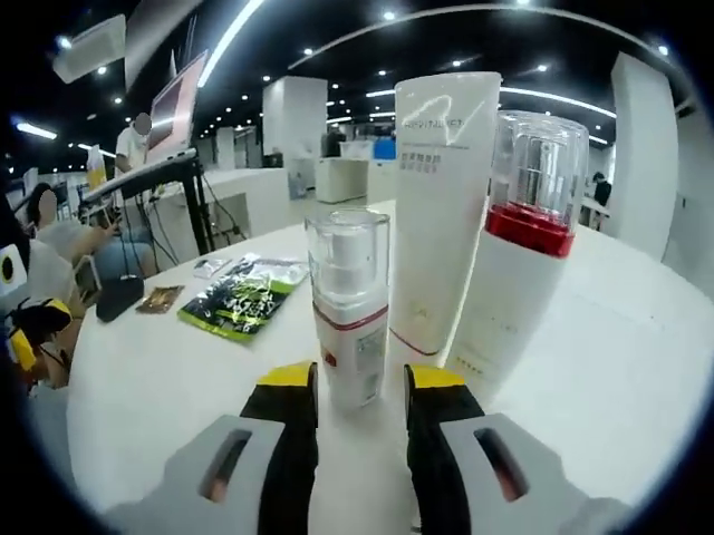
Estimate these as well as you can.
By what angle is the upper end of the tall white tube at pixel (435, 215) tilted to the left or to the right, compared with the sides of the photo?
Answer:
Right by 6 degrees
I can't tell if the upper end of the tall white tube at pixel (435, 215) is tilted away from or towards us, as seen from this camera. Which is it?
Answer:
Towards
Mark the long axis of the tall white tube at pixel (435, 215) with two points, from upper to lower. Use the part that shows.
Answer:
(442, 63) and (408, 366)
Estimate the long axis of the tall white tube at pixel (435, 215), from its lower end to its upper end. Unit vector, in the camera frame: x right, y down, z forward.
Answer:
x=0.02, y=-0.90, z=-0.44
